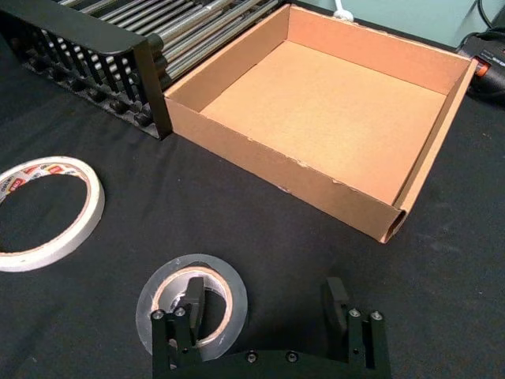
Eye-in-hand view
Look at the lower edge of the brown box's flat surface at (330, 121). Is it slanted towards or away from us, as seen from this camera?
towards
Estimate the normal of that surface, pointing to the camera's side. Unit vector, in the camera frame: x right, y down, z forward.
x=-0.01, y=-0.60, z=-0.80
